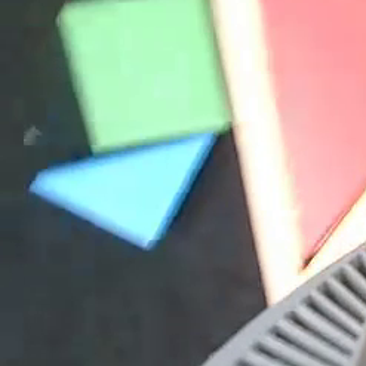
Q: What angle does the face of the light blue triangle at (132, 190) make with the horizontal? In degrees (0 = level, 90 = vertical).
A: 2 degrees
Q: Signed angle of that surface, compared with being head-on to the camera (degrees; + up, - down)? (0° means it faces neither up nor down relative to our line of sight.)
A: -18
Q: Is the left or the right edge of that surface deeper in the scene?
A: left
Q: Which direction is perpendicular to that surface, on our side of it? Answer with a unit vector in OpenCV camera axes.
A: x=-0.32, y=0.27, z=-0.91
